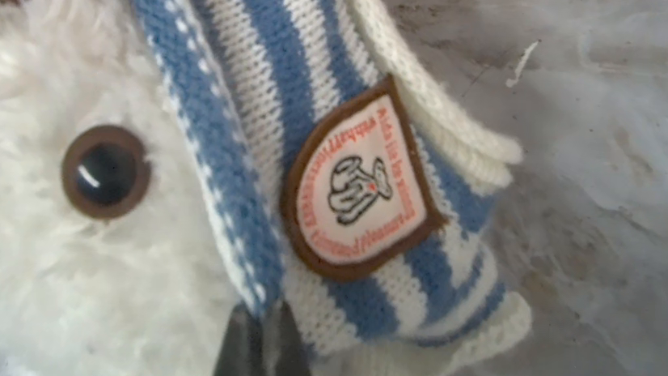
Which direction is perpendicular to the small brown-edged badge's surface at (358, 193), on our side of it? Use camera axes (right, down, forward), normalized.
x=0.49, y=0.21, z=-0.85
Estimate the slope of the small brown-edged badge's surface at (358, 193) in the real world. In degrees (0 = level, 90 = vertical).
36 degrees.
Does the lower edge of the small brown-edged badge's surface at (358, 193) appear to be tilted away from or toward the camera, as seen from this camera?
Away.
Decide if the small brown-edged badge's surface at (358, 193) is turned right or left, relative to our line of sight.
Right.
